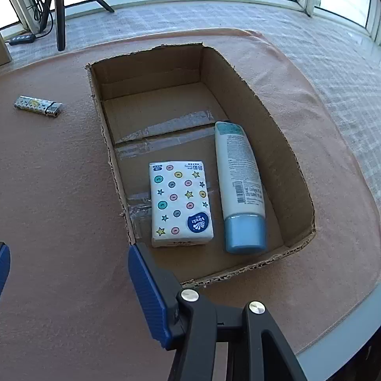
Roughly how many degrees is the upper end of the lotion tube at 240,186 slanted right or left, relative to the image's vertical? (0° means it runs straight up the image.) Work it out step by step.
Ends: upper 226,119; lower 246,254
Result: 8° left
